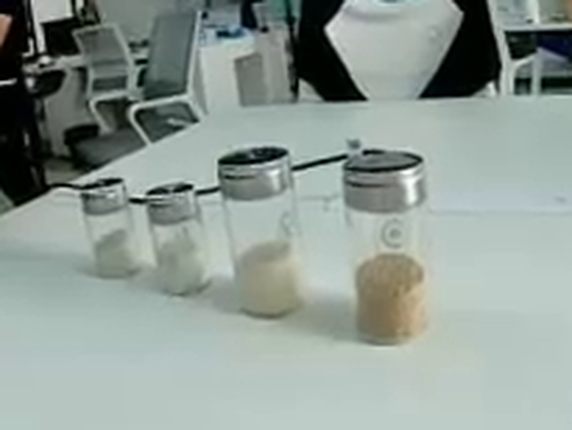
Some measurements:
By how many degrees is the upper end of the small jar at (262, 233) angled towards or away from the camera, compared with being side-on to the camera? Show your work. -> Ends: upper (250, 148); lower (274, 317)
Axis, lower to upper (right, down, forward): x=-0.12, y=-0.93, z=-0.34
Result: Towards the camera by 22°.
